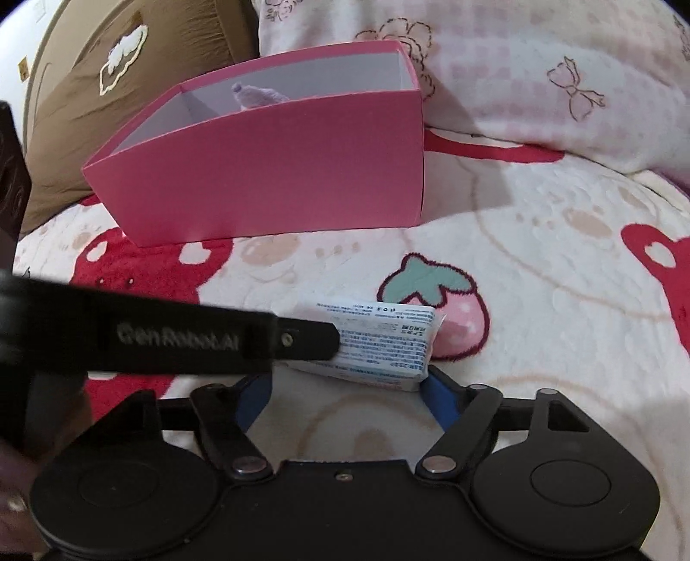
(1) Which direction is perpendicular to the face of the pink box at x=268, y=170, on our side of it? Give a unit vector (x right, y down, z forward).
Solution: [-0.08, 0.79, -0.60]
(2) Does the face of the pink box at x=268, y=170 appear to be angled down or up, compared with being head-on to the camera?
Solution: Down
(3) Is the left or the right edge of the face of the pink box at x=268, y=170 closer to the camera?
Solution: Right
